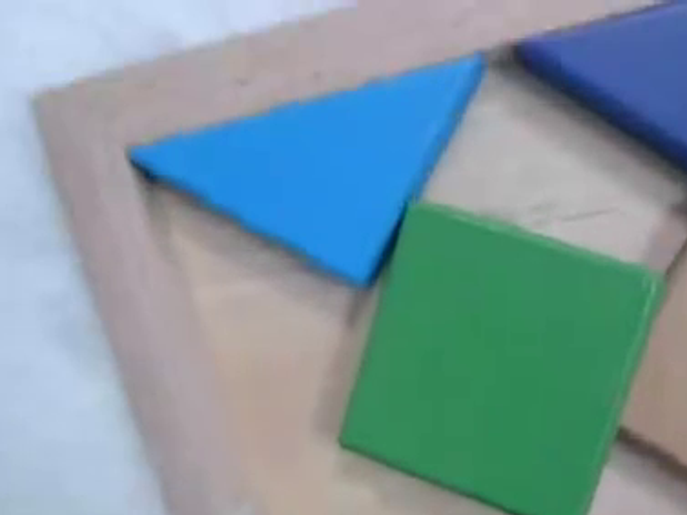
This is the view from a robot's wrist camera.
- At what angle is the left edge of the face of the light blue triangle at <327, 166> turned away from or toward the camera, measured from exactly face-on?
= 14° away
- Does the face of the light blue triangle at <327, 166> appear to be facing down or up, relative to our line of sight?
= up
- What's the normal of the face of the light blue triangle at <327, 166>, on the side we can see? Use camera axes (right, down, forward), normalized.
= (-0.22, -0.10, -0.97)
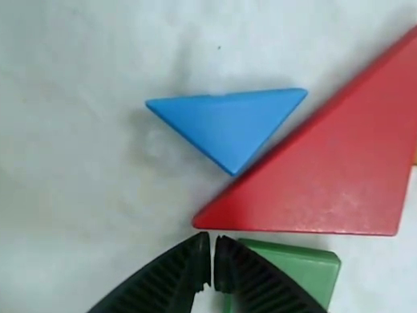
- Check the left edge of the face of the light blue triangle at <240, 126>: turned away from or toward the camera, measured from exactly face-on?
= toward
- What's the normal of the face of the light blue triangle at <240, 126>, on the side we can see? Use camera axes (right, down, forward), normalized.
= (0.13, 0.23, -0.96)
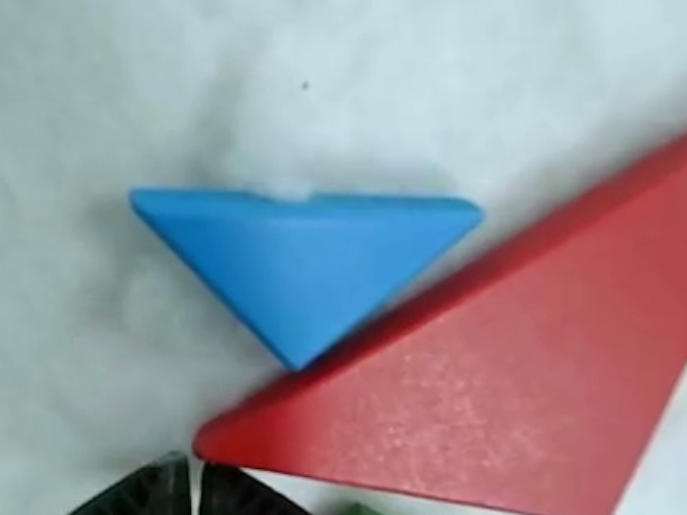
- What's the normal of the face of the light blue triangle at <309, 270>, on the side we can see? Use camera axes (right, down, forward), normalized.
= (0.27, 0.29, -0.92)
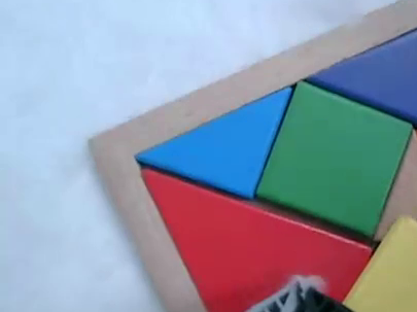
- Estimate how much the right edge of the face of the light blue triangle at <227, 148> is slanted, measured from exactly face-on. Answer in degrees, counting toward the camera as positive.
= 11
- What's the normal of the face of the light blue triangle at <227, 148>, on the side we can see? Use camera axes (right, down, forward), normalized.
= (-0.22, -0.18, -0.96)
